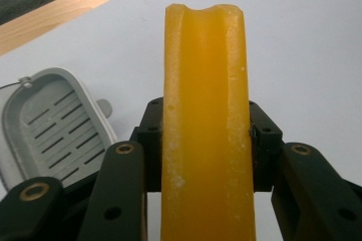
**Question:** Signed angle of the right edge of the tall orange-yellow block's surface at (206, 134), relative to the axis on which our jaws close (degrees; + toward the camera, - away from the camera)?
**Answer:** -1

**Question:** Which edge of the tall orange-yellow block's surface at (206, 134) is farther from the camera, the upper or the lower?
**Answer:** upper

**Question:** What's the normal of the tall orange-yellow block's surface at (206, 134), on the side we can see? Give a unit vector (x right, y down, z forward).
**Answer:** x=-0.01, y=-0.23, z=-0.97

